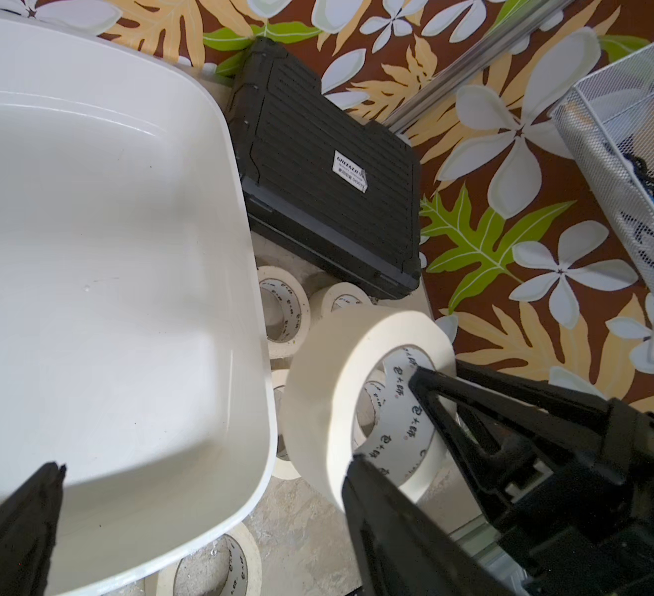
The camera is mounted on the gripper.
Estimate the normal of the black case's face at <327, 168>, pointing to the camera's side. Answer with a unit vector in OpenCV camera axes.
x=0.69, y=-0.25, z=-0.68
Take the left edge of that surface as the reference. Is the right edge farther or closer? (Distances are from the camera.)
farther
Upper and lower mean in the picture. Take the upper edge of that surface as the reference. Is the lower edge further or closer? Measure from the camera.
closer
